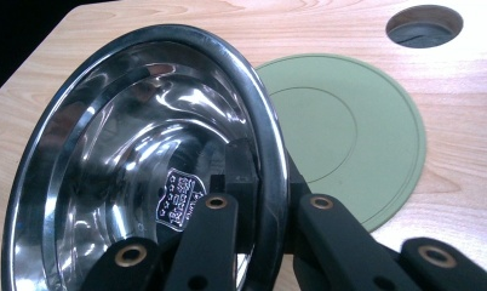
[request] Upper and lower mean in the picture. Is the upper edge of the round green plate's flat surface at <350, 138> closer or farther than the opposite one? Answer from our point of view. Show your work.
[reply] Normal (right, down, forward): [-0.29, -0.50, -0.82]
Result: Farther.
